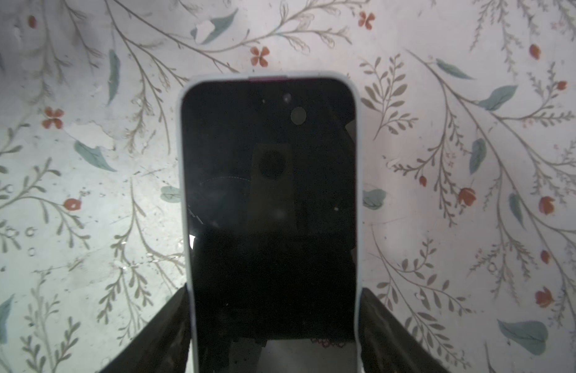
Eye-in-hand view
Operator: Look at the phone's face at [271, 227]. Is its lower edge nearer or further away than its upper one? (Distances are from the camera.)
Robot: further away
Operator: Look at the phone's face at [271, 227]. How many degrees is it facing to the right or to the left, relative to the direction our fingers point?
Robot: 1° to the right
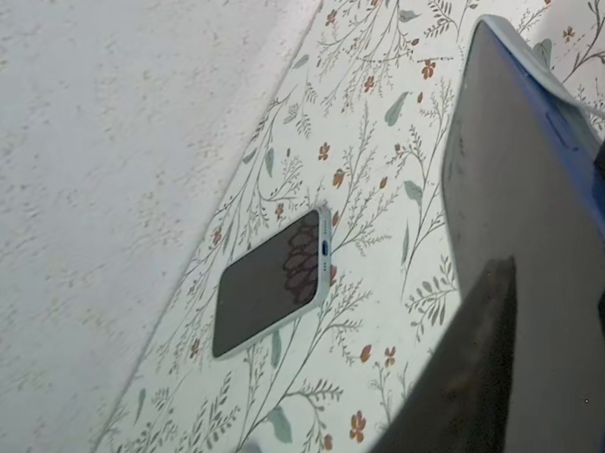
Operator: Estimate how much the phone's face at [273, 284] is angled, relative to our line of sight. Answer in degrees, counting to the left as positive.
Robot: 60
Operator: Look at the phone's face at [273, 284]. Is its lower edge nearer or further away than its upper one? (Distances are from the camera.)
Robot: nearer
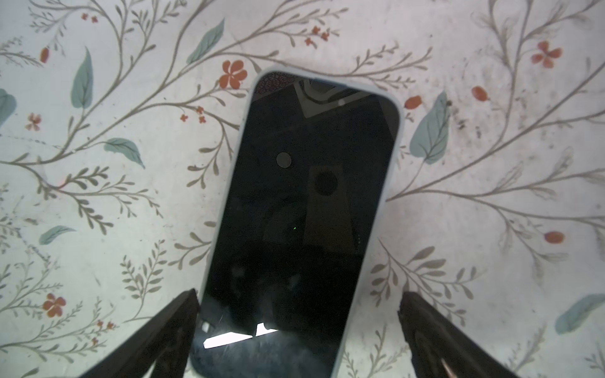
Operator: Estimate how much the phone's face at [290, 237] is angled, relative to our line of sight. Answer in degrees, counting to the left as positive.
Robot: 8
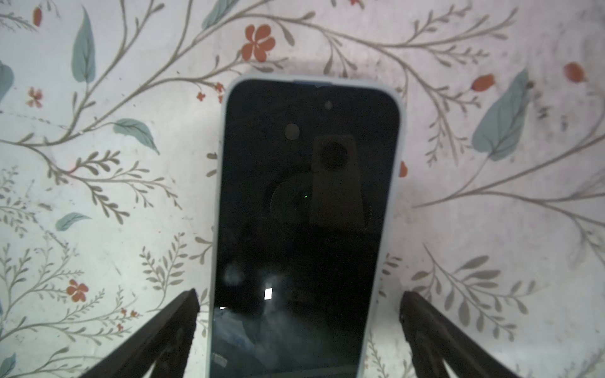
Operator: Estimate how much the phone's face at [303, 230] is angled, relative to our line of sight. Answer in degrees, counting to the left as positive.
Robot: 9
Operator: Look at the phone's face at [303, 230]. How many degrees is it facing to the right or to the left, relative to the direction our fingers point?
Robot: 10° to the left
